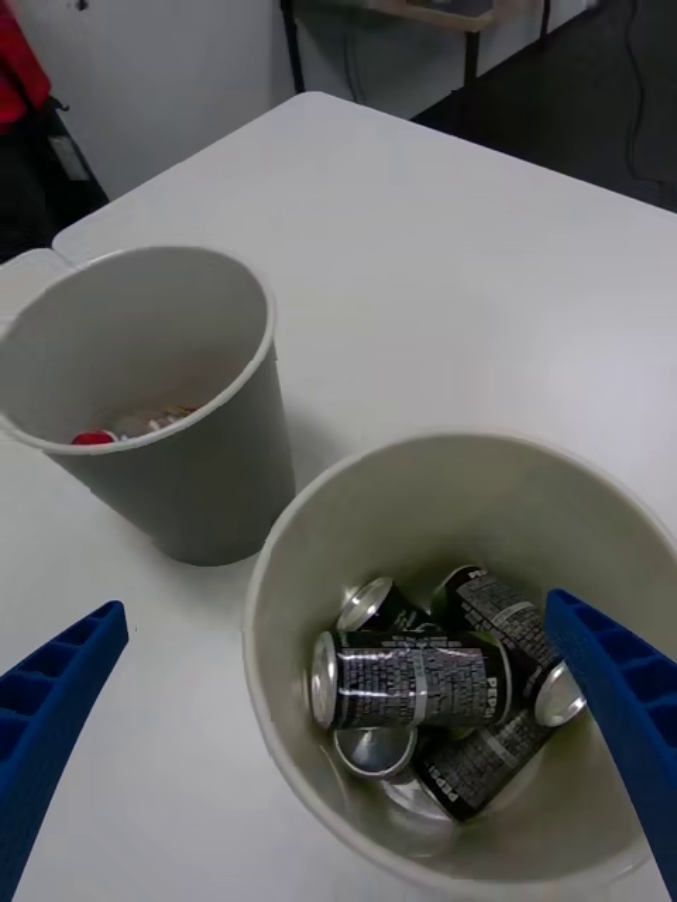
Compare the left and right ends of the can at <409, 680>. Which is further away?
the right end

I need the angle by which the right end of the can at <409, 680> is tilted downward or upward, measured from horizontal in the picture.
downward by 2 deg

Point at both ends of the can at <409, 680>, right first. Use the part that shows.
<512, 684> and <310, 676>

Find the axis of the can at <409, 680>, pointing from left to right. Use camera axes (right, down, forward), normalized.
x=0.99, y=0.09, z=0.12

